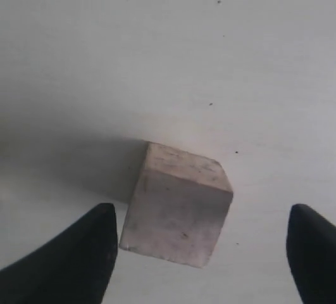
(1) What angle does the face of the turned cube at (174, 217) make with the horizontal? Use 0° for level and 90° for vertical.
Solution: 1°
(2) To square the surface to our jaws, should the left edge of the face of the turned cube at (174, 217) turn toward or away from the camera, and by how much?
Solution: Turn it away from the camera by 5°
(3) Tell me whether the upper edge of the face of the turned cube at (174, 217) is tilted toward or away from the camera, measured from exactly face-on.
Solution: Toward the camera
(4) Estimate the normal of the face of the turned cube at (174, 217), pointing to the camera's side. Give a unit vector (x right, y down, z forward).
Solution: (-0.01, 0.31, -0.95)
